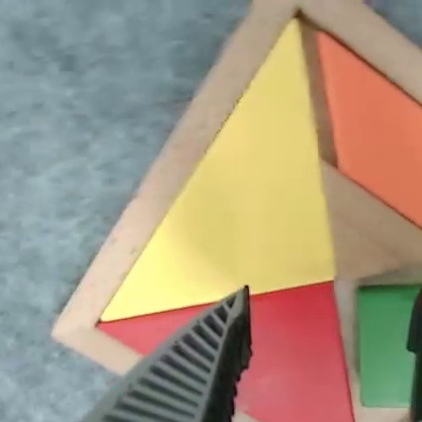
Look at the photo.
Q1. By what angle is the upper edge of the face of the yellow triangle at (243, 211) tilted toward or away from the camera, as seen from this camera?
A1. toward by 12 degrees

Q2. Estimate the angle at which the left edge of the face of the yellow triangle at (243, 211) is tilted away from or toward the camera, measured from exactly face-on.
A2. away by 5 degrees

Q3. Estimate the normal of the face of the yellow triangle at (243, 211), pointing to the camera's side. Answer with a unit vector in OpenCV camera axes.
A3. x=-0.16, y=0.21, z=-0.97

